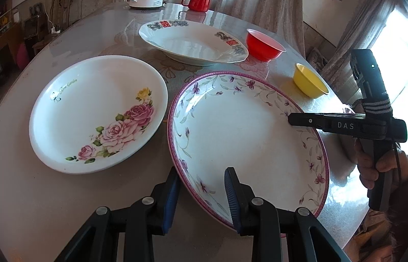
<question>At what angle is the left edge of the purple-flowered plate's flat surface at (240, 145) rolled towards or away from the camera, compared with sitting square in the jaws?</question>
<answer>Towards by 16 deg.</answer>
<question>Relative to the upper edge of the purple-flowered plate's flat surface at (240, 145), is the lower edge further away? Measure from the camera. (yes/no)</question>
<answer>No.</answer>
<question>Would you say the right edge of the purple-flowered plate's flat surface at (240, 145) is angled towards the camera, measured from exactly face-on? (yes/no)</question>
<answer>No.</answer>
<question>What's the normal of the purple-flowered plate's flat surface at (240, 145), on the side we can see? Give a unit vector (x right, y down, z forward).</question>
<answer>(0.29, -0.55, -0.78)</answer>
